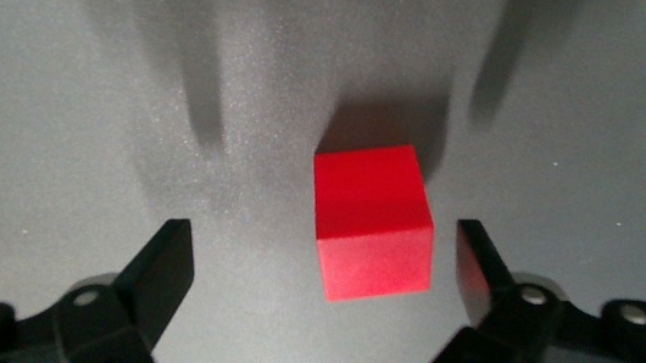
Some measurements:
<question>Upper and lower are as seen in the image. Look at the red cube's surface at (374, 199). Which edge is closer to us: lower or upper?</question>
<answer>lower</answer>
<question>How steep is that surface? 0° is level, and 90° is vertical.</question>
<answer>89°</answer>
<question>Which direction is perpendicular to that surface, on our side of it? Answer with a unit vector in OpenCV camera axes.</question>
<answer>[-0.12, -0.67, -0.73]</answer>
